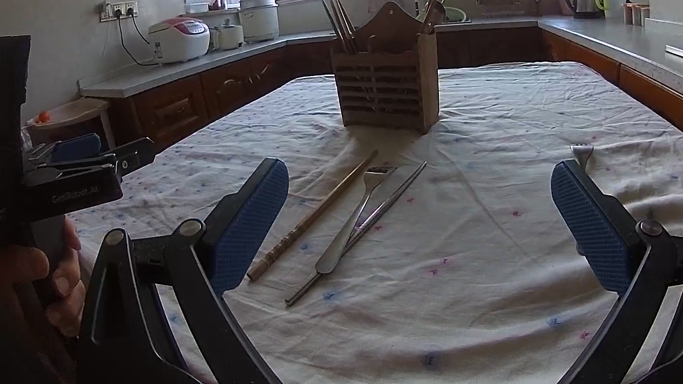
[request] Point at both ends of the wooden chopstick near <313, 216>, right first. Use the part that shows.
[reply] <377, 150> and <248, 278>
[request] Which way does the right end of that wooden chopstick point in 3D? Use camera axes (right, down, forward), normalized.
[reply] [0.51, -0.53, 0.68]
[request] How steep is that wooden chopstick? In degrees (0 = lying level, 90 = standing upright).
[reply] 0 degrees
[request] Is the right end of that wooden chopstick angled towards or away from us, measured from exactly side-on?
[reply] away
